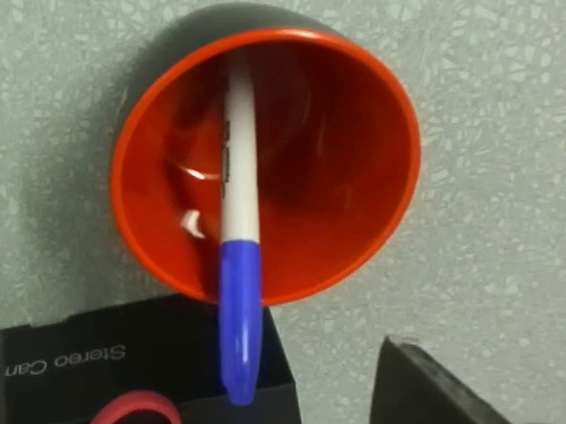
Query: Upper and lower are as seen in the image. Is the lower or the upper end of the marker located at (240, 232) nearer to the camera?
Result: lower
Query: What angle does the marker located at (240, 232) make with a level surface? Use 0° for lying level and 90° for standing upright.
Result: 50°
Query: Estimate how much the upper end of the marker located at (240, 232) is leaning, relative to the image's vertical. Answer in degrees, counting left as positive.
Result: 0
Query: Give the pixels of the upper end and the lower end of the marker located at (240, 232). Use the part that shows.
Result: (239, 55) and (241, 405)
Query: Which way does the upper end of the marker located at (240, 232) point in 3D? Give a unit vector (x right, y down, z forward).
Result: x=-0.04, y=-0.92, z=0.39
